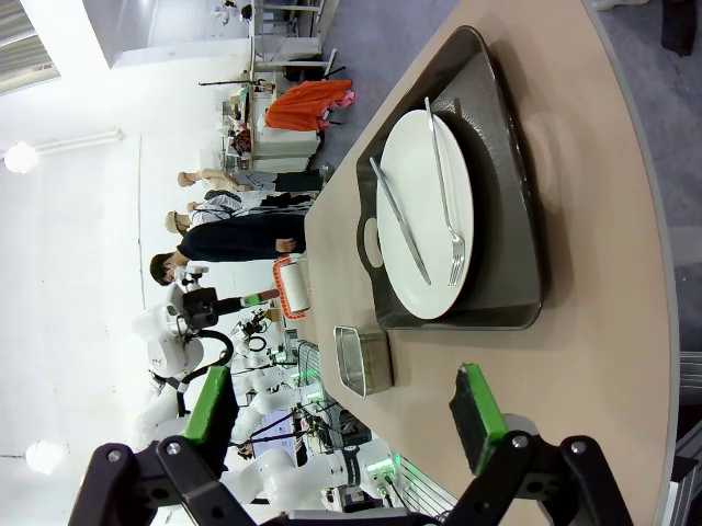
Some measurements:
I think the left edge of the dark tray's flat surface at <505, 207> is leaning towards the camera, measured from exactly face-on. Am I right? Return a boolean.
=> false
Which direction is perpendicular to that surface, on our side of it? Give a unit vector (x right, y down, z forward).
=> [-0.92, 0.07, -0.37]
